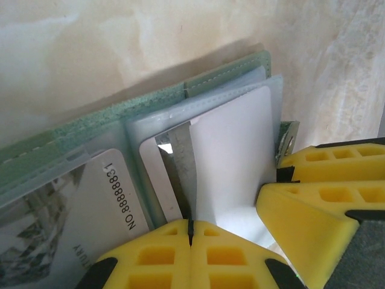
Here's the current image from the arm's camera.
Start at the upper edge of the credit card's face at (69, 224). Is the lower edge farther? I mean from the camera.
yes

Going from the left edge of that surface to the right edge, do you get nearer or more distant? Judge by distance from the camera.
more distant

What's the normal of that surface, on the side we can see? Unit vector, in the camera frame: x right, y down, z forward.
[0.68, 0.15, -0.72]

